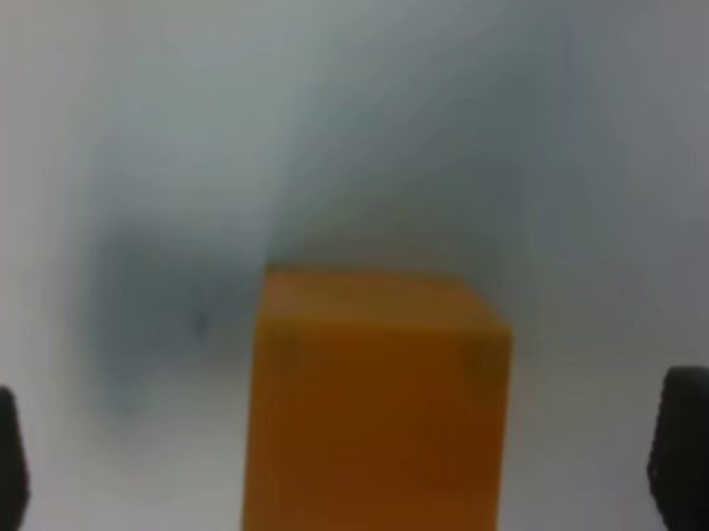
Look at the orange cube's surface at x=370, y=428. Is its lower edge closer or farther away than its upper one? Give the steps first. Normal (right, down, forward): (0.09, 0.14, -0.99)
Result: farther away
